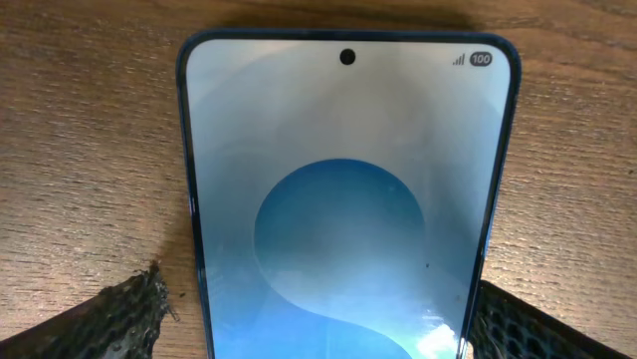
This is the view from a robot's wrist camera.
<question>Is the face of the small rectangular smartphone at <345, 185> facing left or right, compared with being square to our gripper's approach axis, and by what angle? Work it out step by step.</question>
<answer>Normal (right, down, forward): [-0.01, 0.31, -0.95]
Fingers: [0.00, -0.44, 0.90]
Result: 0°.</answer>
